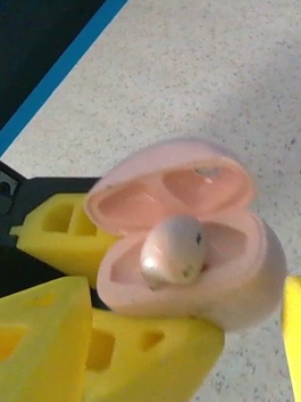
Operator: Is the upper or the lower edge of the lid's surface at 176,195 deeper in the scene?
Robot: The lower edge.
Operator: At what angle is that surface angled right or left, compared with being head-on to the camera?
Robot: Left by 16 deg.
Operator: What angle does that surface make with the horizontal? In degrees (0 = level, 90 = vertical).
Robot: 67 deg.
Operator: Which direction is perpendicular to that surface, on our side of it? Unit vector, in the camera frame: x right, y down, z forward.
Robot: (-0.26, 0.62, -0.74)
